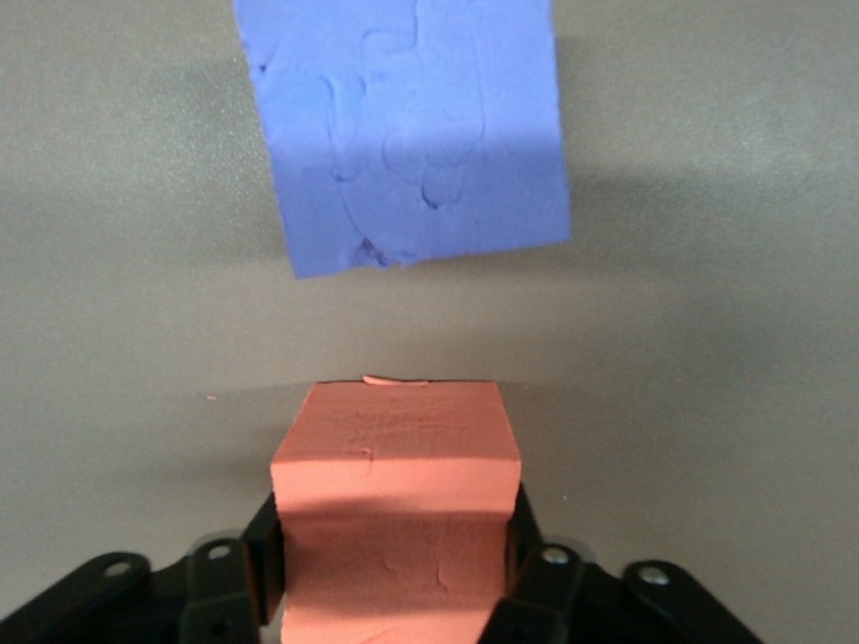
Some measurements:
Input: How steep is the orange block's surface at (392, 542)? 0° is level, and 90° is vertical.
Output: 2°
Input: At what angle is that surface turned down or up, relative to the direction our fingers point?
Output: 9° down
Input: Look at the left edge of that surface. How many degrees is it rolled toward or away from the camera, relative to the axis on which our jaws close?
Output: 2° toward
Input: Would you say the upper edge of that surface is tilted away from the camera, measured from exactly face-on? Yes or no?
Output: no
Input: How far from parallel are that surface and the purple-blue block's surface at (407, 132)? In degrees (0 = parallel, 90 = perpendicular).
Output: 2°
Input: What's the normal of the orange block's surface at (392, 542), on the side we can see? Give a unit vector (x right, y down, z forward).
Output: [0.03, 0.23, -0.97]
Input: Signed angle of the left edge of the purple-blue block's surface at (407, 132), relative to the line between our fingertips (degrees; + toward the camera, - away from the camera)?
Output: 3
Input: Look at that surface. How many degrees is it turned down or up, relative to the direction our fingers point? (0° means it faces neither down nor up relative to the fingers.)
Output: 10° down
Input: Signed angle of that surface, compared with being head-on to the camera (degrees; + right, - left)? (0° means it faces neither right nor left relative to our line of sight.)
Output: 0
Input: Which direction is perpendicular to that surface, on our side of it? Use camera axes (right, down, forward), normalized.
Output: [0.04, 0.25, -0.97]
